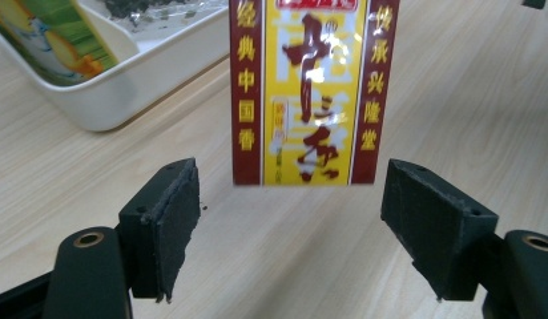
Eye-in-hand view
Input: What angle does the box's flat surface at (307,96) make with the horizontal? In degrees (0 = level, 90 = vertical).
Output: 49°.
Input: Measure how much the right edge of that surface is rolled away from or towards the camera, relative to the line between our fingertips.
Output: Away from the camera by 1°.
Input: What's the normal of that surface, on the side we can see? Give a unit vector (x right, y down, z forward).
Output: x=0.04, y=0.23, z=-0.97
